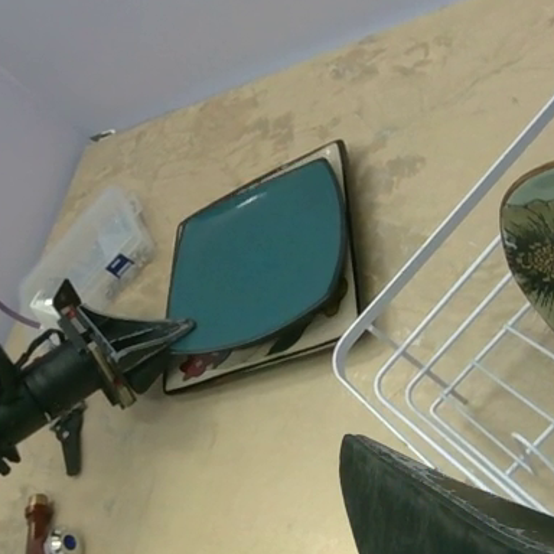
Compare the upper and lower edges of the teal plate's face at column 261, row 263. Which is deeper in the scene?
Upper.
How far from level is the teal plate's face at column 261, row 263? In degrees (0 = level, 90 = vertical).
1°.
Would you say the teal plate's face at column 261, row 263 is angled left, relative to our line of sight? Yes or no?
Yes.
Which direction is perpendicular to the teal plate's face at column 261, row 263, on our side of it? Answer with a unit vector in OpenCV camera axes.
(-0.56, -0.47, -0.68)
